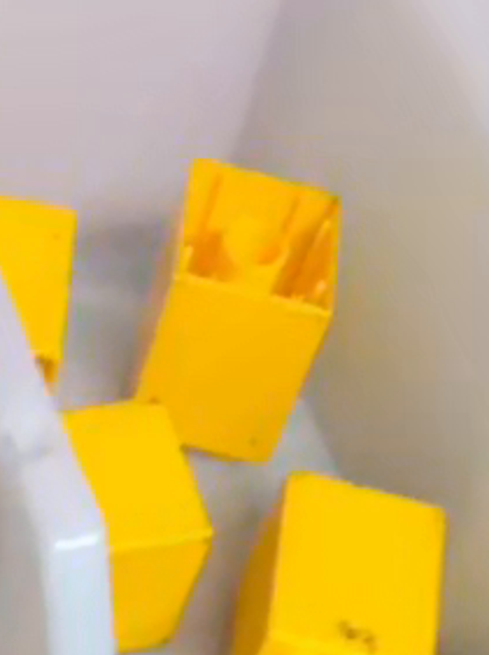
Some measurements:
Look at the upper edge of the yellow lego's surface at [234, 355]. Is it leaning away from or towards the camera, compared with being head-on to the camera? Towards
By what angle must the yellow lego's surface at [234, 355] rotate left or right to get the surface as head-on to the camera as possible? Turn it 1 degree left
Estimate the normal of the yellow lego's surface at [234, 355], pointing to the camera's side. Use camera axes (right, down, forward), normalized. x=0.02, y=0.61, z=-0.79
